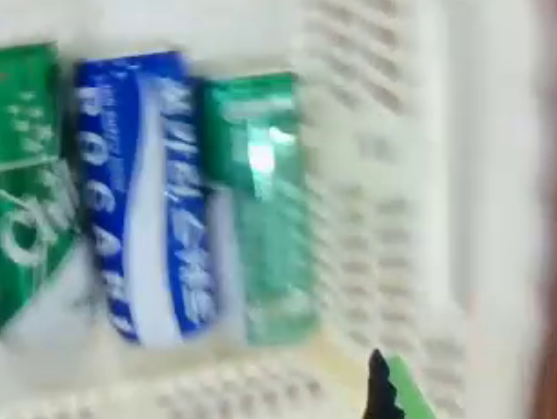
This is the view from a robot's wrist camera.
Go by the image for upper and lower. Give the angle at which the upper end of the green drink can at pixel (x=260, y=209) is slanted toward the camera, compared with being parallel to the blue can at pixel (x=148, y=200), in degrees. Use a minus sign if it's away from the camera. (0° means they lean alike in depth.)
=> 5
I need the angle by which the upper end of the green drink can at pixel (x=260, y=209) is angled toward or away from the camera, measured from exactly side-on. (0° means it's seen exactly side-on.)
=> Toward by 20 degrees.
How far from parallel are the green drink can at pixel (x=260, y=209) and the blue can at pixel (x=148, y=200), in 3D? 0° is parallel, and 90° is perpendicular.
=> 5 degrees.
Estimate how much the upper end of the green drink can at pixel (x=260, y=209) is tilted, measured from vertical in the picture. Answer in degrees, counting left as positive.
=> 6
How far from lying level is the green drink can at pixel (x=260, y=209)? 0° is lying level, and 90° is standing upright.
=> 6 degrees.
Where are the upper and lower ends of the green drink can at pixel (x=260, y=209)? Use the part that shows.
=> (x=245, y=74) and (x=274, y=344)
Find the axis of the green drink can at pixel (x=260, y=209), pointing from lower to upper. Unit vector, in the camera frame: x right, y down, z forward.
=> x=-0.09, y=-0.94, z=-0.33
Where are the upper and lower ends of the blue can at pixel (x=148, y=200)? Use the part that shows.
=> (x=126, y=54) and (x=173, y=345)
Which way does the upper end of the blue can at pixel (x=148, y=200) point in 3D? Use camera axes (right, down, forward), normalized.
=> x=-0.11, y=-0.96, z=-0.25
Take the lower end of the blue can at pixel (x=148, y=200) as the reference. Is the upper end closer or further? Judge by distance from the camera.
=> Closer.
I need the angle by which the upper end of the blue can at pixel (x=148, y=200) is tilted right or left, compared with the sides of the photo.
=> Left by 9 degrees.
